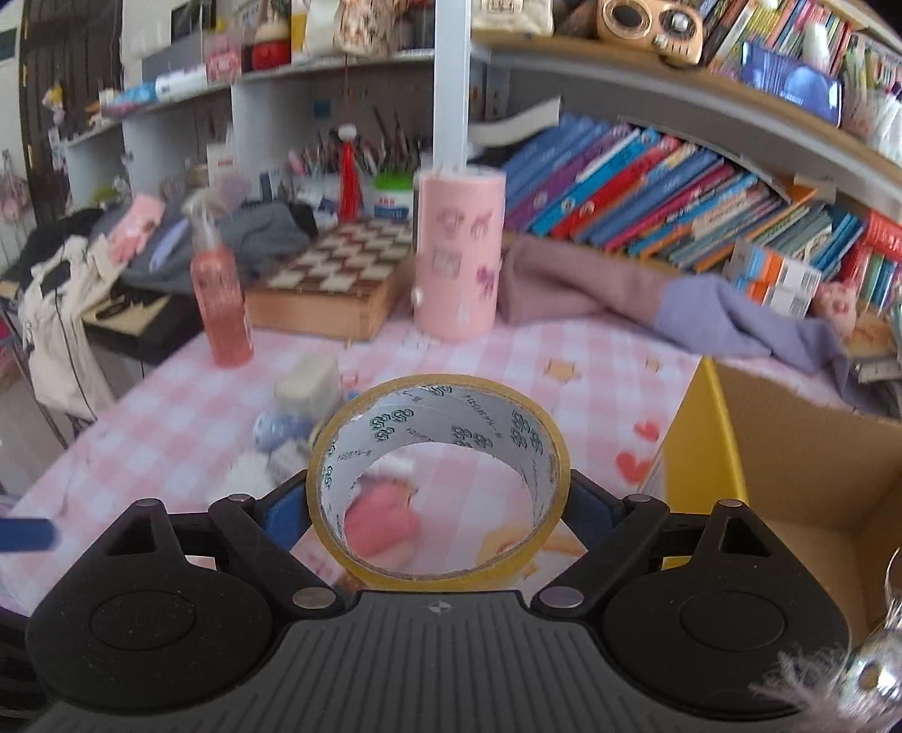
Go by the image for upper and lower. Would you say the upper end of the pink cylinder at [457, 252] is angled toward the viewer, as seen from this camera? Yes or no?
Yes
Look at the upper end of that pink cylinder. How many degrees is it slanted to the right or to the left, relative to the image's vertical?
To the right by 2°
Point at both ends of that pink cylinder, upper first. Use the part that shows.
[460, 165] and [453, 340]
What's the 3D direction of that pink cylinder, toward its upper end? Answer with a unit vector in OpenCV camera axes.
(0.04, -0.83, -0.56)
